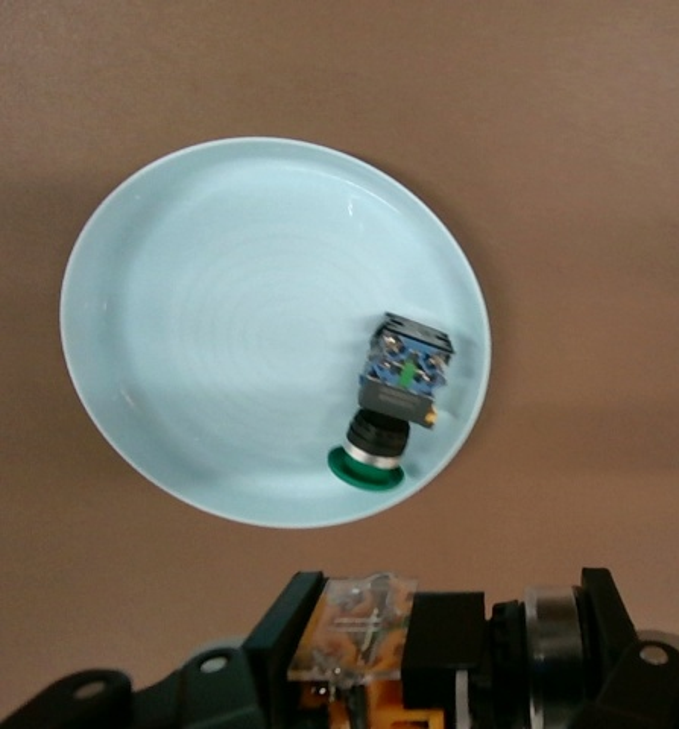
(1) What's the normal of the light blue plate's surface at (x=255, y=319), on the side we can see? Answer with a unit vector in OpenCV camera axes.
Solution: [-0.13, 0.34, -0.93]
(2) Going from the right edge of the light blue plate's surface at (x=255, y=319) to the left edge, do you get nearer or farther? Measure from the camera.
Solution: Farther.
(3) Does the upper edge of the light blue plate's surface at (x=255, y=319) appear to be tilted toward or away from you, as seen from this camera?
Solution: Toward.
